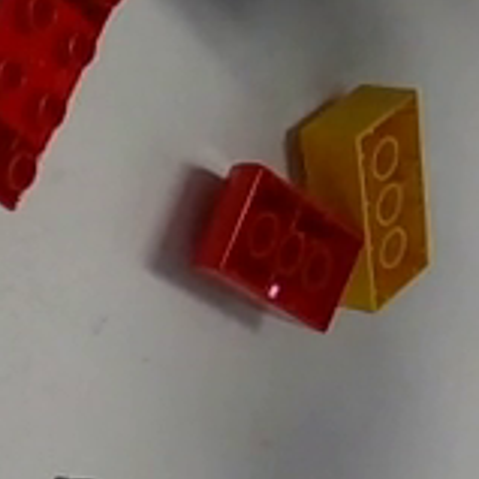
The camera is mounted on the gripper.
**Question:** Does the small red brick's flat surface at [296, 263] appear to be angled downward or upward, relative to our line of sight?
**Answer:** Downward

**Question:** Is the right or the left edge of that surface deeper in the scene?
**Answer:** The right edge

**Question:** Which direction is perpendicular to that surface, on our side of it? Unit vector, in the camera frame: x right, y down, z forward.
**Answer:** x=0.81, y=0.12, z=-0.58

